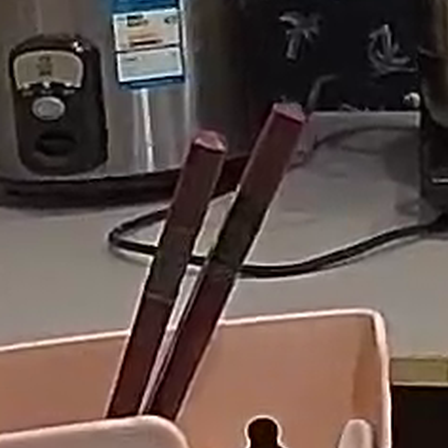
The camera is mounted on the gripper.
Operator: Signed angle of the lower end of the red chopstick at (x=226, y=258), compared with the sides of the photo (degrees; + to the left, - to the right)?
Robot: 23
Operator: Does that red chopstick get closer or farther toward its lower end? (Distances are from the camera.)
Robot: farther
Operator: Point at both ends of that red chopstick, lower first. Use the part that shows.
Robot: (x=160, y=415) and (x=295, y=105)
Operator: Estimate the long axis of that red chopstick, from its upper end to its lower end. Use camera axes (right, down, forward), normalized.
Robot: [-0.36, 0.89, 0.27]
